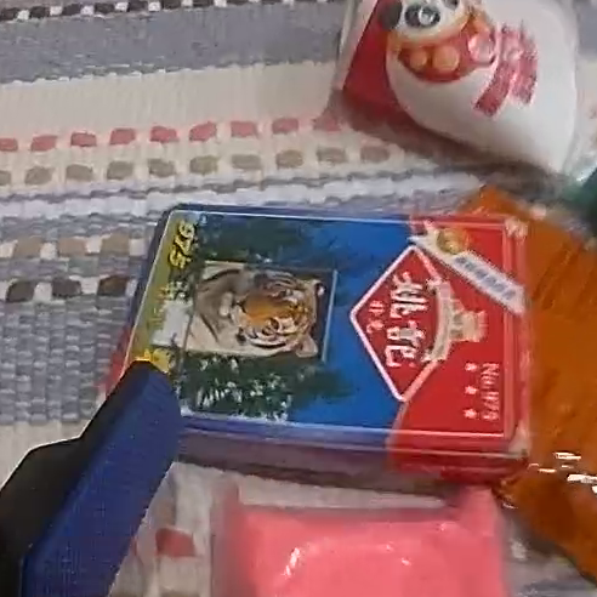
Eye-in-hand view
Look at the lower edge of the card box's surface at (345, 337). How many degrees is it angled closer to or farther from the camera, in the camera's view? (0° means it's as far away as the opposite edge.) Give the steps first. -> Normal (right, down, forward): (-0.08, -0.52, -0.85)
Result: 29 degrees closer.
